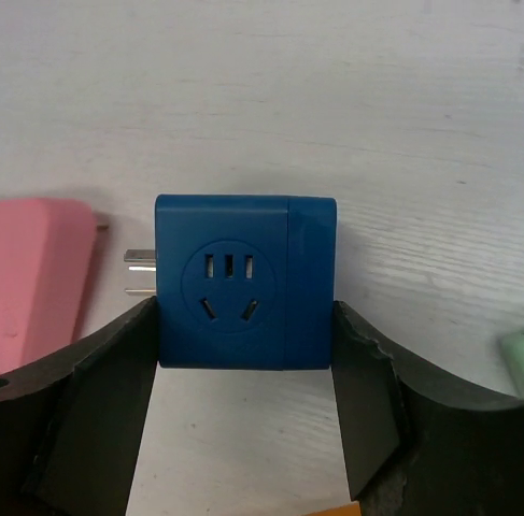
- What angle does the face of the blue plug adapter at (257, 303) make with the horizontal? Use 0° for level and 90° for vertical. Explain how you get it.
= Normal (right, down, forward): [0.00, 0.06, -1.00]
Up: [-0.31, -0.09, -0.95]
Result: 20°.
